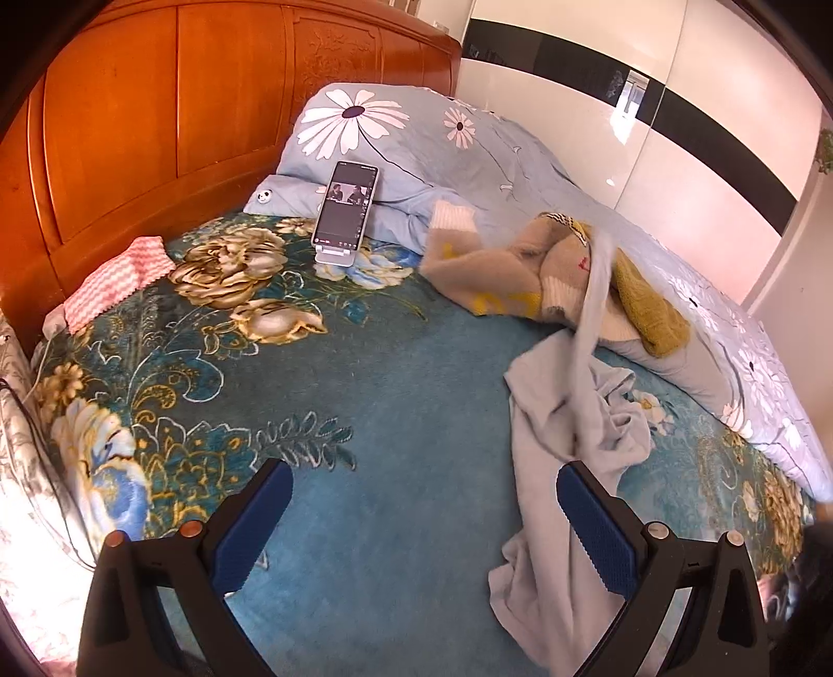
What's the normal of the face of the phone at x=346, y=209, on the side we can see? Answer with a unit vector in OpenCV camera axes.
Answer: [0.22, -0.02, -0.98]
